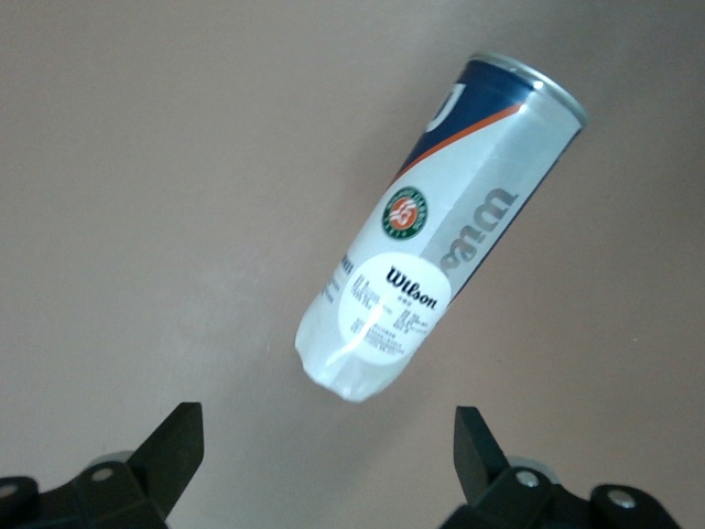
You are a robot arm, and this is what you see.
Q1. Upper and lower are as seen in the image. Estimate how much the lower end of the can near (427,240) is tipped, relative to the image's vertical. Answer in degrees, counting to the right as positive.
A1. -34

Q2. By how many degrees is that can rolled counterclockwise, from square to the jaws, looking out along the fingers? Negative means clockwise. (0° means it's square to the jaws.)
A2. -33

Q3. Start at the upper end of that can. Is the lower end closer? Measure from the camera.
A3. no

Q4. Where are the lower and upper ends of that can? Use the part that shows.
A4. (325,388) and (541,73)

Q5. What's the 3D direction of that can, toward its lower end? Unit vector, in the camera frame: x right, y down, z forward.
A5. [-0.52, 0.81, 0.26]

